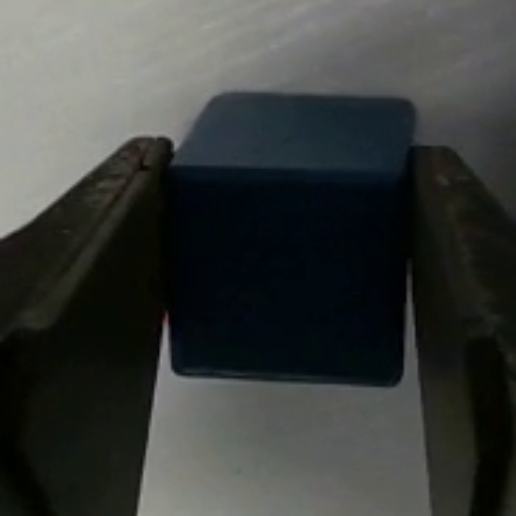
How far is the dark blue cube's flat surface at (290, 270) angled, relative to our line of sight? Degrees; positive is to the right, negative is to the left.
-9
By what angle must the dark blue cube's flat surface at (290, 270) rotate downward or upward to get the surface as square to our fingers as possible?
Turn it 32 degrees downward.
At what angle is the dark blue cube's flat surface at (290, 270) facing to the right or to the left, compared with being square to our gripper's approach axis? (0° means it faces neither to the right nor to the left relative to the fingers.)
6 degrees to the left.
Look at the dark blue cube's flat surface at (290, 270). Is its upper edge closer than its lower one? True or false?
True.
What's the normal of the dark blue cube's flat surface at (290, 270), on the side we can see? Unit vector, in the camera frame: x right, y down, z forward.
[-0.16, 0.50, -0.85]
